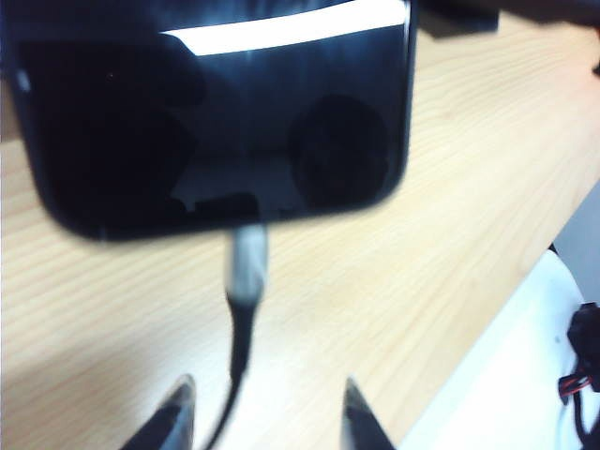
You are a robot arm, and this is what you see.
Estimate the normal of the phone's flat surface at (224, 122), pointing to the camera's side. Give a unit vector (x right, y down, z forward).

(0.35, 0.31, -0.88)

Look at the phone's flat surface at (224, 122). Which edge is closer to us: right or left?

The left edge

